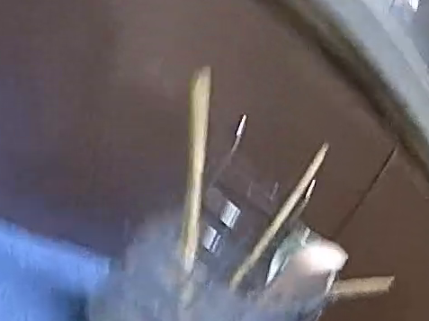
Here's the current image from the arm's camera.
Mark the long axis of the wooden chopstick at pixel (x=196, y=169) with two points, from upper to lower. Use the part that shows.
(x=199, y=65) and (x=183, y=272)

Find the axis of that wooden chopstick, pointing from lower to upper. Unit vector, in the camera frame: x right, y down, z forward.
(0.15, -0.99, -0.04)

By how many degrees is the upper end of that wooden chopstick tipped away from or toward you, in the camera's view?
Toward by 4°

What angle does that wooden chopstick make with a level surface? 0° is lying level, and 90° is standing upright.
62°

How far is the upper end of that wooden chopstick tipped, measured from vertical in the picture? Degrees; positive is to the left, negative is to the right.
-4

